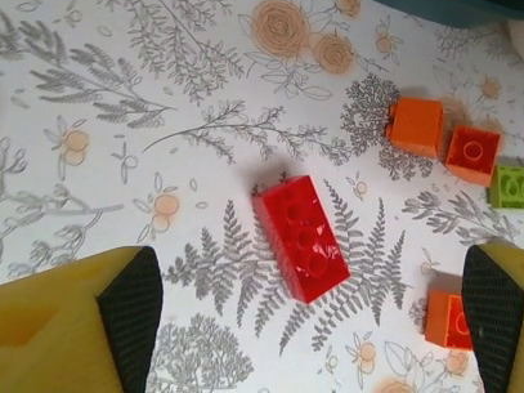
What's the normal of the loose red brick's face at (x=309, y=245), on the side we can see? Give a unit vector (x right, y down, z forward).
x=0.35, y=0.00, z=-0.94

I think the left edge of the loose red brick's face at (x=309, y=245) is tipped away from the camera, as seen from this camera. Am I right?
no

